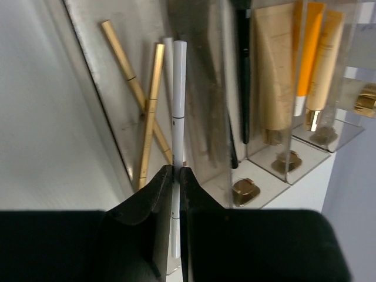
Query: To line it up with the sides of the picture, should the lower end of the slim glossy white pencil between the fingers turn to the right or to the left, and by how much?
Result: Turn it right by 2 degrees
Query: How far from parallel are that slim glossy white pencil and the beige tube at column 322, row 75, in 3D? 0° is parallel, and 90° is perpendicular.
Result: 14 degrees
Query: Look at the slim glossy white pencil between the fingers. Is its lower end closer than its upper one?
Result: No
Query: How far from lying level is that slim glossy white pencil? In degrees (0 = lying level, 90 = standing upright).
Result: 0 degrees
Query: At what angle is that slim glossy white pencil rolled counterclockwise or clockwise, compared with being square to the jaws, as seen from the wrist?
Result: CW by 2 degrees
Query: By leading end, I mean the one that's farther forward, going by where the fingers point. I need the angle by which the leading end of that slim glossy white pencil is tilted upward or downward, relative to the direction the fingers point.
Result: Up by 65 degrees
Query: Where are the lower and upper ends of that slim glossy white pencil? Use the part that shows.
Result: column 174, row 257 and column 180, row 40
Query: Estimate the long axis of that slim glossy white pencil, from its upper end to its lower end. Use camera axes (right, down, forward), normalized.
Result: x=-0.05, y=0.91, z=0.42
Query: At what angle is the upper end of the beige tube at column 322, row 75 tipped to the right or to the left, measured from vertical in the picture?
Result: Right by 13 degrees
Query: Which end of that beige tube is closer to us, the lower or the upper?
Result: Upper
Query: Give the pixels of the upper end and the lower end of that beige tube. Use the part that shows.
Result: column 337, row 9 and column 310, row 130
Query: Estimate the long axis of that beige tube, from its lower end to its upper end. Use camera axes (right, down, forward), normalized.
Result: x=-0.13, y=-0.81, z=-0.58
